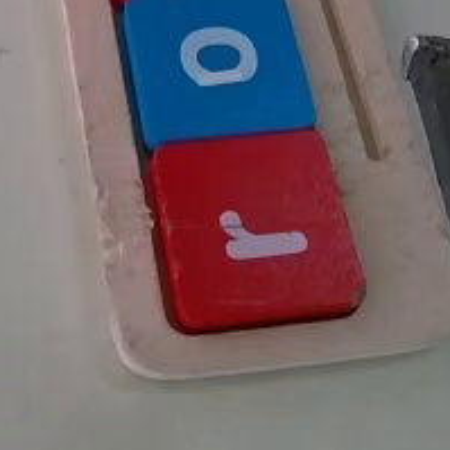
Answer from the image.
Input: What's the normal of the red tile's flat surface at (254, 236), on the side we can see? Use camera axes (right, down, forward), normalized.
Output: [0.22, -0.23, -0.95]
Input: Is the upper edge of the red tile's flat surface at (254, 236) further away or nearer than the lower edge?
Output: Further away.
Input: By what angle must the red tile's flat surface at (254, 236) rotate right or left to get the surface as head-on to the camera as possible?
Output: Turn it left by 15 deg.
